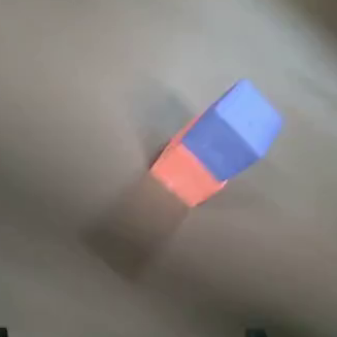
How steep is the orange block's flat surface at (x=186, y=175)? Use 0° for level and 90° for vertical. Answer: 86°
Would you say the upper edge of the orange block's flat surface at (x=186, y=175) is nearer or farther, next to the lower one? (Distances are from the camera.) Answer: Nearer
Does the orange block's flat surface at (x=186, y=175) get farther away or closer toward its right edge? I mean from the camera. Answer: Closer
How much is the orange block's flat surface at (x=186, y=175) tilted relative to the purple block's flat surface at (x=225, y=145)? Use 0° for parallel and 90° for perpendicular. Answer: 4°
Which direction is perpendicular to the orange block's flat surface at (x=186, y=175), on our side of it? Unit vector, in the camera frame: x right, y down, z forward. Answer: (-0.50, 0.62, -0.60)
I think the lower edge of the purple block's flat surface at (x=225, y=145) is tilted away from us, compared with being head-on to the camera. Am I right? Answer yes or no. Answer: Yes
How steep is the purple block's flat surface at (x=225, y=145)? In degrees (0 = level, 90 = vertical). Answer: 86°
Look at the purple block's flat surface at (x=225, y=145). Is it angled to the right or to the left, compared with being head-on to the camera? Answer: Left
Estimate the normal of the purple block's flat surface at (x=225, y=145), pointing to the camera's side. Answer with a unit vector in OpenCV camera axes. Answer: (-0.55, 0.57, -0.61)
